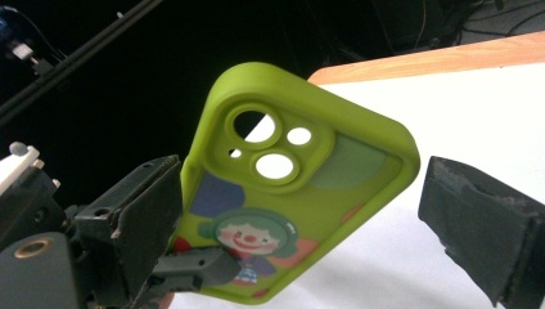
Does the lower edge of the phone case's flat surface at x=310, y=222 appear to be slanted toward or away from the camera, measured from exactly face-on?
away
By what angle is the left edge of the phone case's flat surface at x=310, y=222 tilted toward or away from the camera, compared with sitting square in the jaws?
away by 6 deg
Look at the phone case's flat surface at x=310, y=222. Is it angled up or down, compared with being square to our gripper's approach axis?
down
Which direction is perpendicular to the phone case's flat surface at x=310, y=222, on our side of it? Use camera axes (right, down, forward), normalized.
[-0.09, 0.61, -0.79]
